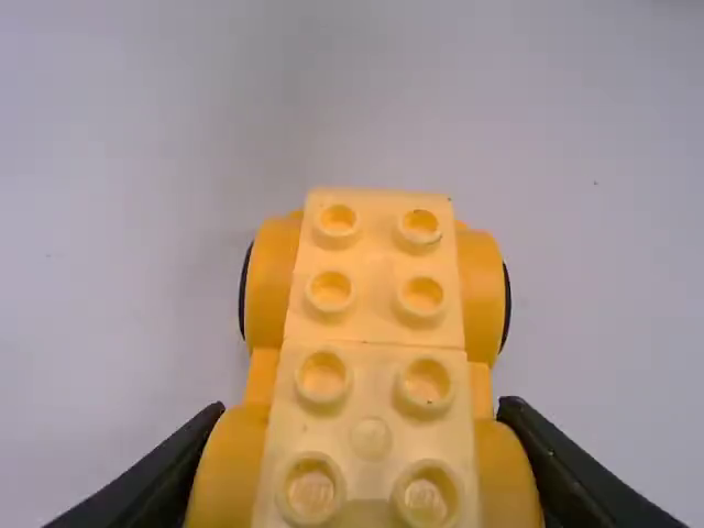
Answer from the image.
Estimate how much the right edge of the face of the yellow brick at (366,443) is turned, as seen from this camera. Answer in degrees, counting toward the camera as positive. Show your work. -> Normal (right, down, forward): x=0.04, y=-0.55, z=-0.83
Result: -4
